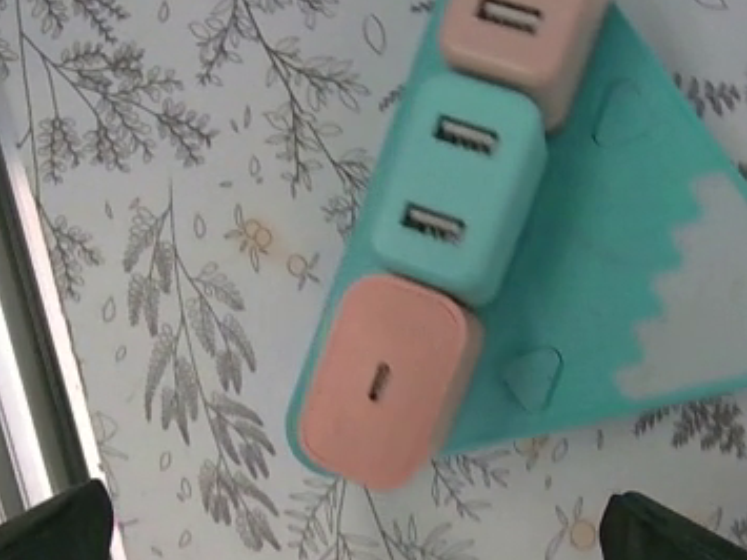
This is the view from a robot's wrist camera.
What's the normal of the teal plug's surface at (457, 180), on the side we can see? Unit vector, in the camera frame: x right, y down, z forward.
(-0.17, -0.07, -0.98)

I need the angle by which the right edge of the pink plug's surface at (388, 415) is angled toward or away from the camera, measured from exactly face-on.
7° toward

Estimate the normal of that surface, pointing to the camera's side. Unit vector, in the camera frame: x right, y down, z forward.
(-0.13, -0.01, -0.99)

